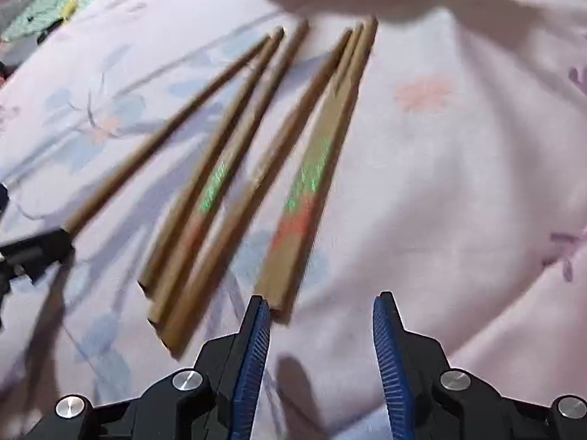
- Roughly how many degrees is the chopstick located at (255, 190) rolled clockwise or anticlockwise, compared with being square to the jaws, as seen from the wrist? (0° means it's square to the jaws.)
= 30° clockwise.
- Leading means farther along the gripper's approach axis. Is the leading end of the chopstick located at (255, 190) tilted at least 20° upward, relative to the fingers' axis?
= Yes.
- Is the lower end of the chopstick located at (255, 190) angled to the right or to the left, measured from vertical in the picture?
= To the left.
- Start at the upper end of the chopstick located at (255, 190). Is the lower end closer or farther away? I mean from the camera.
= Closer.
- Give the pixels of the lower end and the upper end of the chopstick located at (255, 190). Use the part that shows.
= (167, 353) and (351, 32)
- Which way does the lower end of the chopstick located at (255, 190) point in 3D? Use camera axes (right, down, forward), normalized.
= [-0.40, 0.81, -0.42]
